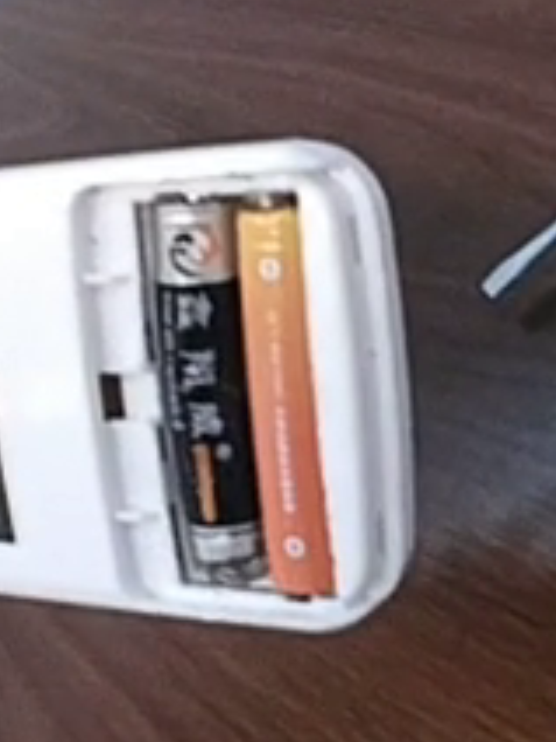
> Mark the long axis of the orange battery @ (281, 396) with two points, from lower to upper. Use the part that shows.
(307, 598) and (265, 194)
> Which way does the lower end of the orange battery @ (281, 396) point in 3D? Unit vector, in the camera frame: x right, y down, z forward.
x=0.11, y=0.98, z=0.14
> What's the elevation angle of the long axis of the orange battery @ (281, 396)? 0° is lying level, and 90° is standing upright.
38 degrees
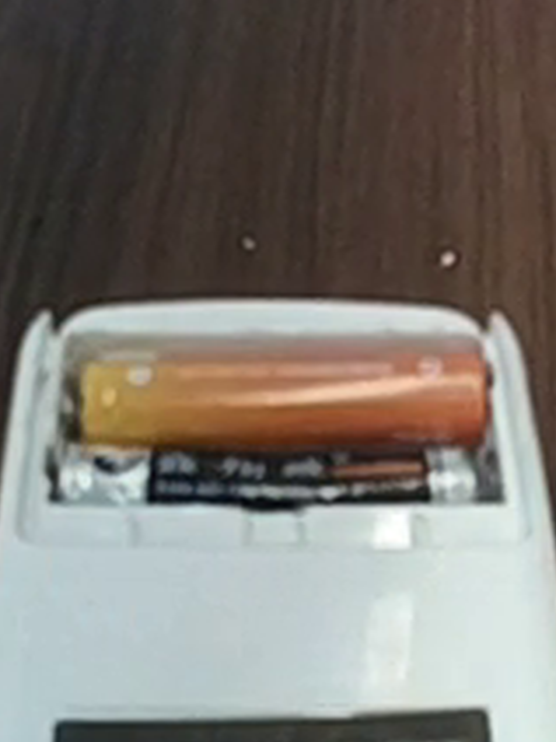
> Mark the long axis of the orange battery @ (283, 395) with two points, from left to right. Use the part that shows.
(78, 401) and (488, 388)
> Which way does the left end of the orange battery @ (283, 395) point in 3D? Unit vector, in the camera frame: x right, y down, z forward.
x=-1.00, y=0.03, z=-0.01
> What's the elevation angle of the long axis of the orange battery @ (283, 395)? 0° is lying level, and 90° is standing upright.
20 degrees
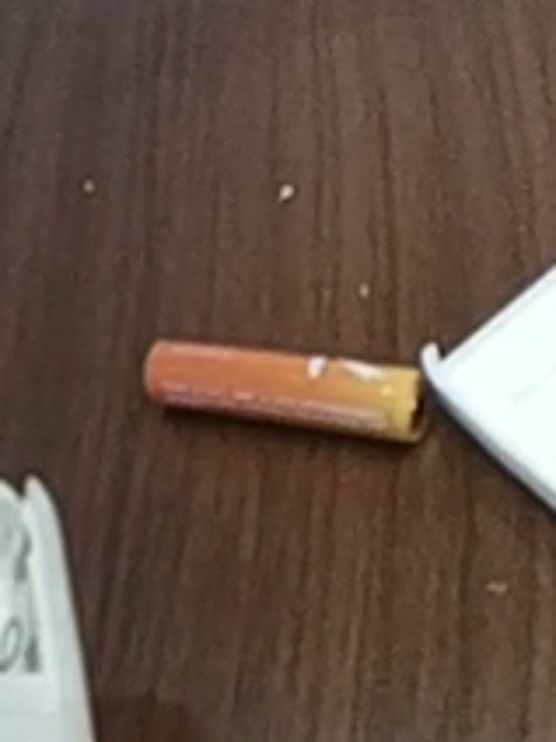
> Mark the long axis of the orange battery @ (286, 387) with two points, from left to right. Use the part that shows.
(145, 368) and (427, 409)
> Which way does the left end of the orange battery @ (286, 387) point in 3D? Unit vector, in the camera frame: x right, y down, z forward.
x=-0.91, y=-0.11, z=0.41
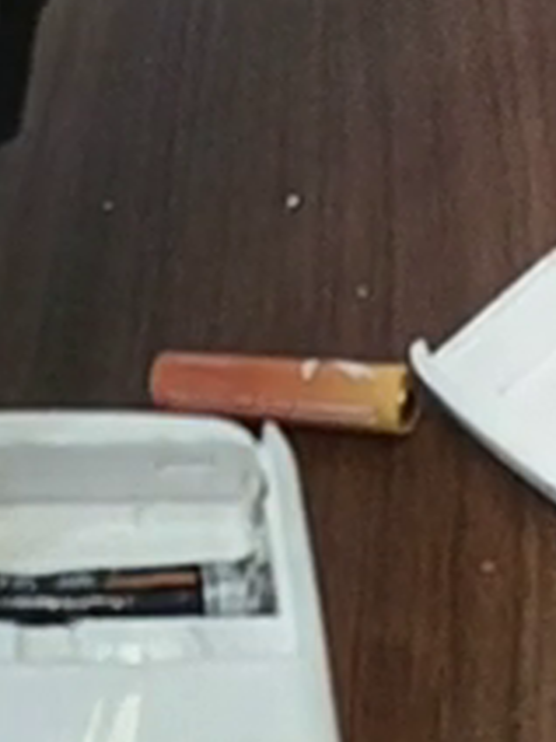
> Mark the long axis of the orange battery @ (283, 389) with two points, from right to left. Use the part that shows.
(415, 402) and (151, 378)
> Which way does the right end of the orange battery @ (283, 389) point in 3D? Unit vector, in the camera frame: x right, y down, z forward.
x=0.88, y=0.07, z=-0.48
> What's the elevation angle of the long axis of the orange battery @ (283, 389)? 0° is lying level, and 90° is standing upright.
1 degree
